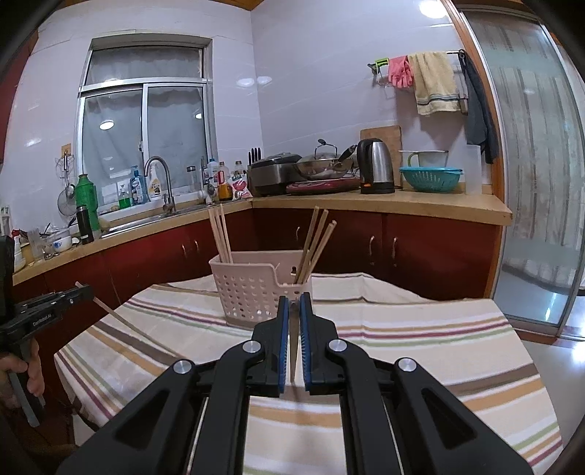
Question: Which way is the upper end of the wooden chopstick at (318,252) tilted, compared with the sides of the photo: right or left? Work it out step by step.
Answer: Ends: upper (334,220); lower (303,283)
Result: Right.

